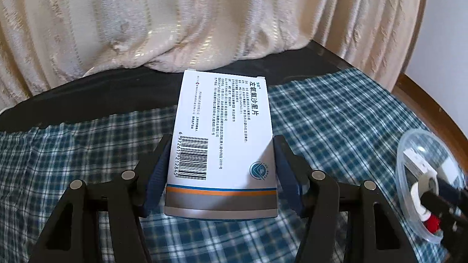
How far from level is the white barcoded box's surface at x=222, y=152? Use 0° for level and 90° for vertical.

18 deg

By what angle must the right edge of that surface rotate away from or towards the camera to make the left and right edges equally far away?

turn it towards the camera by 9 deg

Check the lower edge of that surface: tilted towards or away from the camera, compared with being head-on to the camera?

towards the camera

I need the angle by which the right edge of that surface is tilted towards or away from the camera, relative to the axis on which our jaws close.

away from the camera by 7 deg

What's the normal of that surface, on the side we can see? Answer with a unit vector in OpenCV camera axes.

(0.19, -0.40, -0.90)

